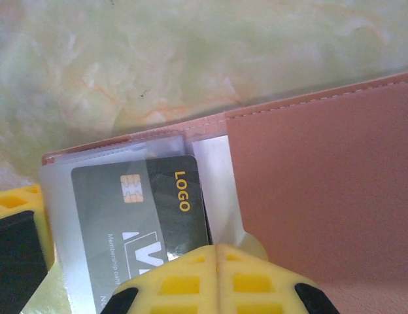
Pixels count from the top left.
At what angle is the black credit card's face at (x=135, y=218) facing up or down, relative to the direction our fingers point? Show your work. Normal (right, down, forward): [-0.21, 0.10, -0.97]
Fingers: [0.03, -0.42, 0.91]
Result: 19° up
